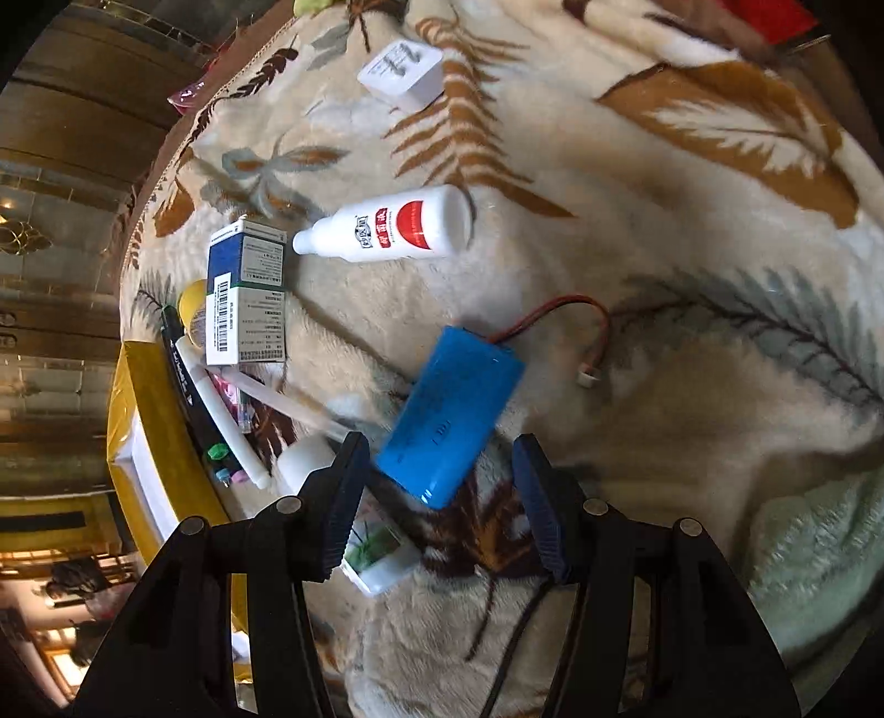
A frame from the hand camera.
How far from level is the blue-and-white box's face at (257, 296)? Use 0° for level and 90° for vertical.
89 deg
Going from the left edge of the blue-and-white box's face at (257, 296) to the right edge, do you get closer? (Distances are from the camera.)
Nope
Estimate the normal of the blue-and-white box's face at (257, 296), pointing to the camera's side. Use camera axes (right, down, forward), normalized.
x=0.91, y=-0.01, z=-0.40
